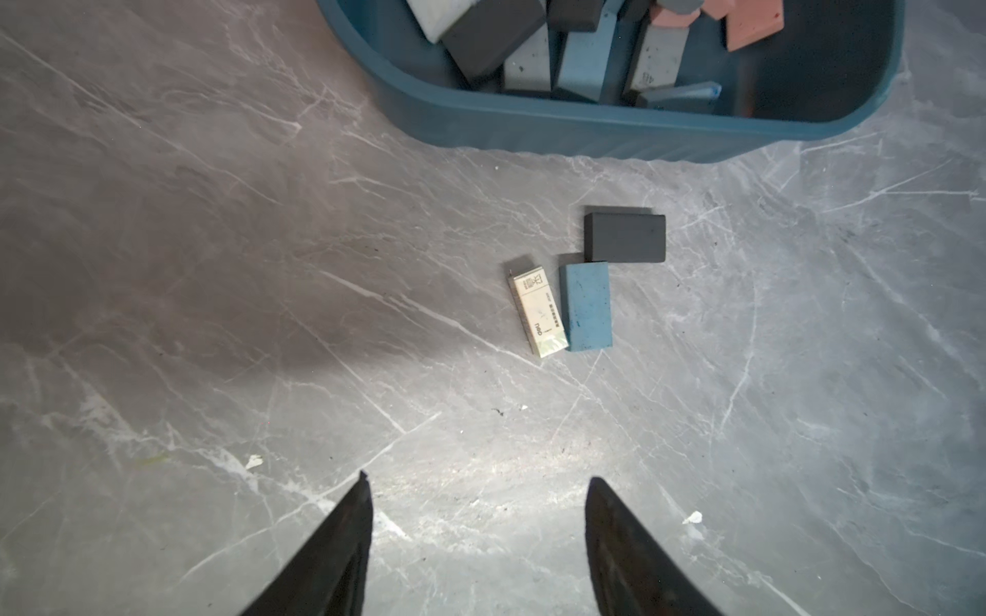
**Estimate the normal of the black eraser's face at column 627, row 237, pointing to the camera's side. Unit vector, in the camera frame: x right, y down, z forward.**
x=0.21, y=0.03, z=-0.98

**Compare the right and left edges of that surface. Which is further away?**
right

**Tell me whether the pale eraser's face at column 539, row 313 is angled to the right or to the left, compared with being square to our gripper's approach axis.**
right

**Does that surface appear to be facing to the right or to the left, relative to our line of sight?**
right

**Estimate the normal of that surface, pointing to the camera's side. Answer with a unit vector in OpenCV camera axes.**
x=0.22, y=0.05, z=-0.98

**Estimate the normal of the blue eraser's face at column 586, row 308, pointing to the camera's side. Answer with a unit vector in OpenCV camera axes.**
x=0.21, y=0.03, z=-0.98

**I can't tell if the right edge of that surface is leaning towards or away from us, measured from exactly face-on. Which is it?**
away

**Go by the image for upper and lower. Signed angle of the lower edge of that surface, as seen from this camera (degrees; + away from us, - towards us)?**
2

